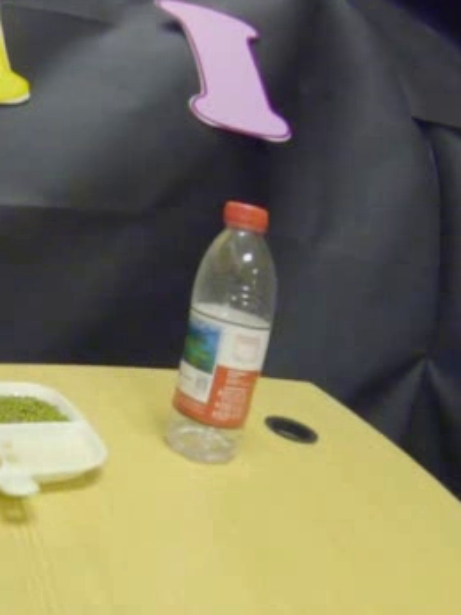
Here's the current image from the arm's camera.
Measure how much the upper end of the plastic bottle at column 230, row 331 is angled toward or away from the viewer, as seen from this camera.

6° toward

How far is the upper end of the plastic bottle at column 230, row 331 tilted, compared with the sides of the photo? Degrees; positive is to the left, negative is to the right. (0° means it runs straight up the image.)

-11

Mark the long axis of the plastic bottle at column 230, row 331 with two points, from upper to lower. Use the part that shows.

column 247, row 203 and column 196, row 460

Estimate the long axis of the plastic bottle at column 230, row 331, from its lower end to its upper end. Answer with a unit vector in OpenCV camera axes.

[0.22, -0.97, -0.05]

